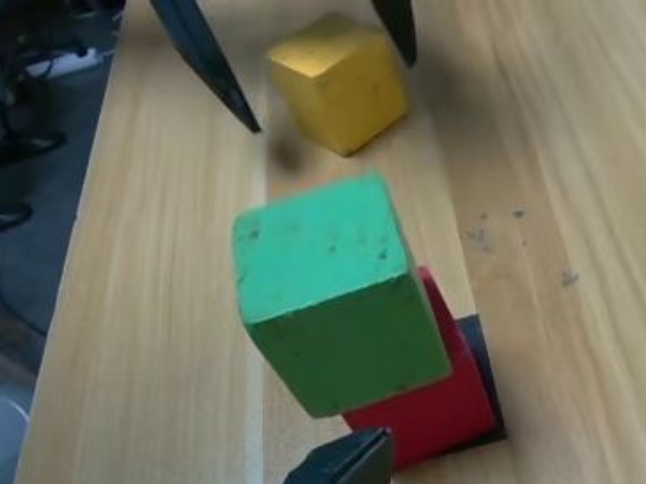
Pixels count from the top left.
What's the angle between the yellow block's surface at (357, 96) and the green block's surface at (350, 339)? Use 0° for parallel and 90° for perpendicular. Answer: 20°
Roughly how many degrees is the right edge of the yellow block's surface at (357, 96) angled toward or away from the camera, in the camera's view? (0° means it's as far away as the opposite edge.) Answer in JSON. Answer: {"direction": "away", "degrees": 26}
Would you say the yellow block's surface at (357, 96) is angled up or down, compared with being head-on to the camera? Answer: Down
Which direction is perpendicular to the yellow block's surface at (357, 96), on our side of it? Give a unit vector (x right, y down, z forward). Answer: (0.39, 0.42, -0.82)
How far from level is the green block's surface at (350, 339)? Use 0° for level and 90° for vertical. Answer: 85°
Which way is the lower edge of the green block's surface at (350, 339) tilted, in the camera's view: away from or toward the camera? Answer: Away
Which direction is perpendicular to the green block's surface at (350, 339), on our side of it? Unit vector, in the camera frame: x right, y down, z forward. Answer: (0.07, 0.54, -0.84)
